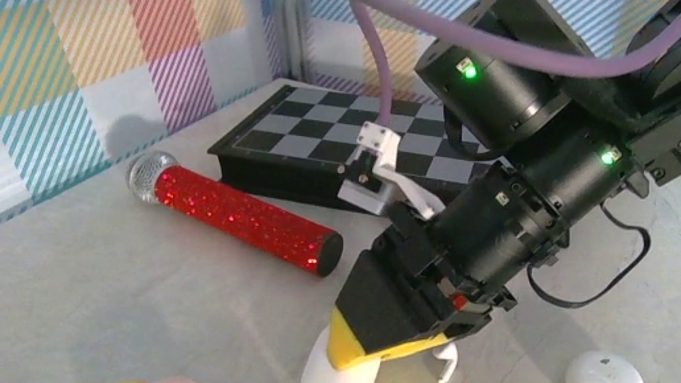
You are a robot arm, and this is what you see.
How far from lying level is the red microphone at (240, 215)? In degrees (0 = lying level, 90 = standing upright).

2 degrees

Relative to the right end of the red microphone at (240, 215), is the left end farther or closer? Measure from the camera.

Farther

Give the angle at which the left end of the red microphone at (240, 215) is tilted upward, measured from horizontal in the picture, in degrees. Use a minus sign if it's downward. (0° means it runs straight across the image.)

24

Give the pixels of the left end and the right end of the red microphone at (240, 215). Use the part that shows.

(130, 166) and (339, 259)

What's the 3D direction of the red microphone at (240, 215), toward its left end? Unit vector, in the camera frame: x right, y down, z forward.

[-0.81, -0.31, 0.49]

